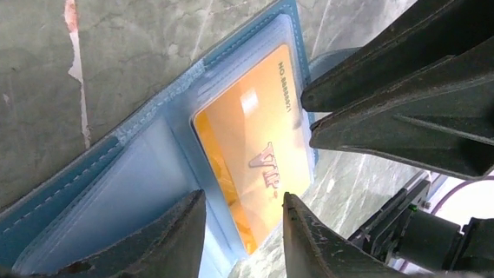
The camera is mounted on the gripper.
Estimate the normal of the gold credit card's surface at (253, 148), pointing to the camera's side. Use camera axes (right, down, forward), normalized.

x=0.73, y=0.24, z=-0.64

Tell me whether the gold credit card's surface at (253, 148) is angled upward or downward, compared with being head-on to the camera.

Down

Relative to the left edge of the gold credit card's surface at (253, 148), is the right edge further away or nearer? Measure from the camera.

Further away

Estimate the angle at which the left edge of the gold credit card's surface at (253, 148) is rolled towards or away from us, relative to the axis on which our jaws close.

49° towards

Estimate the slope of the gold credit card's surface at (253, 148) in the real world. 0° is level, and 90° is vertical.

3°

